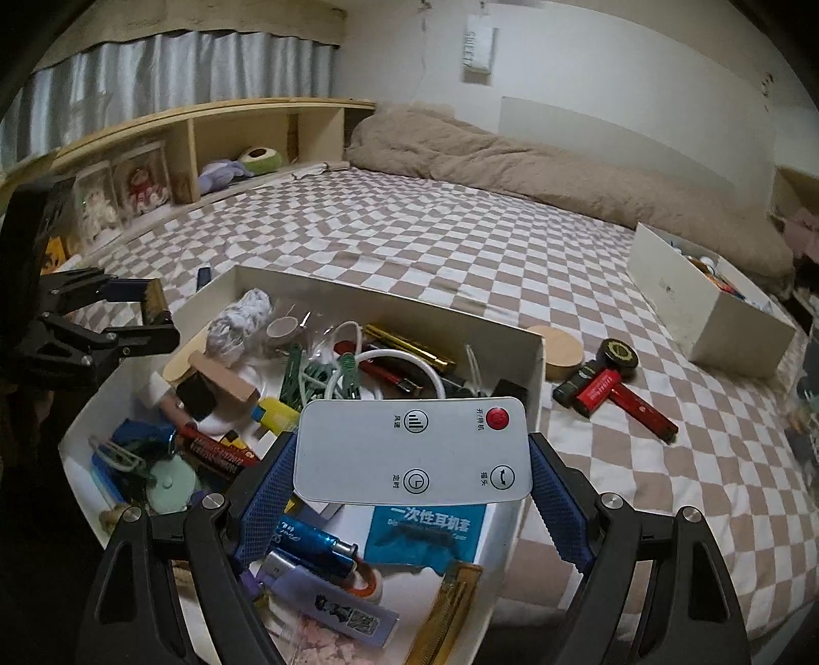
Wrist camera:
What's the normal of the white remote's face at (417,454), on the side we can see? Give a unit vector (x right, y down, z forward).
[-0.02, -0.55, -0.84]
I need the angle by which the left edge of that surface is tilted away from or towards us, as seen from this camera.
0°
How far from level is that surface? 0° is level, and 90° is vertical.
22°
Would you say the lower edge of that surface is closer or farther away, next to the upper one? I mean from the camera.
closer
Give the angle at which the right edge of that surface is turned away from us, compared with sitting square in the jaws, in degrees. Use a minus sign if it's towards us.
-1
